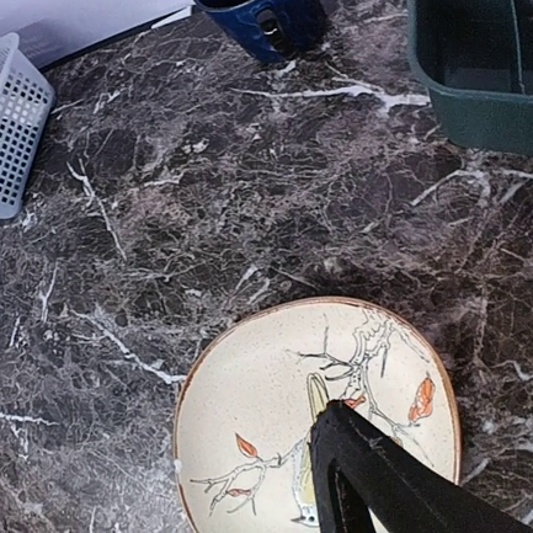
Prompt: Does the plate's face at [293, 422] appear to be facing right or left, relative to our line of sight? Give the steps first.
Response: Normal (right, down, forward): (-0.41, -0.18, -0.89)
Result: Left

